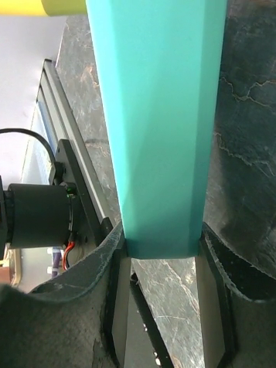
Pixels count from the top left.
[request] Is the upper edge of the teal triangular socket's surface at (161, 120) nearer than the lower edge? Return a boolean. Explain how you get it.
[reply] Normal (right, down, forward): x=-0.05, y=0.60, z=-0.80
Result: True
